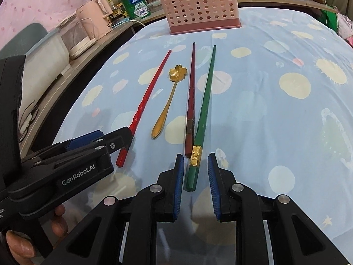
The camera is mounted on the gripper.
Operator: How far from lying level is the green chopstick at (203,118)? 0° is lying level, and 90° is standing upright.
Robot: 2°
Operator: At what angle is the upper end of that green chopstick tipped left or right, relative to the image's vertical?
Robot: 10° right
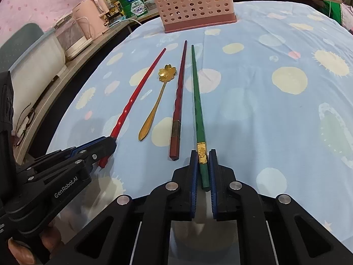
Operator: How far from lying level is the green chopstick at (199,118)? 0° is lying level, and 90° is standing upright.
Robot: 2°
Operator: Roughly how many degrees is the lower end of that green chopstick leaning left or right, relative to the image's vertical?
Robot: 5° right
